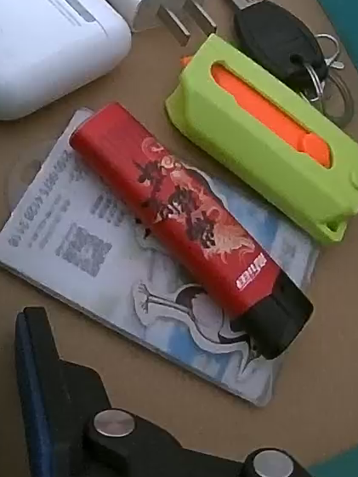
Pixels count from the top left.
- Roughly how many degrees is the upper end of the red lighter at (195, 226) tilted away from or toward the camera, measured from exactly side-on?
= Away by 1°.
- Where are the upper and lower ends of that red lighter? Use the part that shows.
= (90, 115) and (293, 342)
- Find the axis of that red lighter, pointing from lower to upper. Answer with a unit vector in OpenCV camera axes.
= x=-0.68, y=-0.74, z=0.02
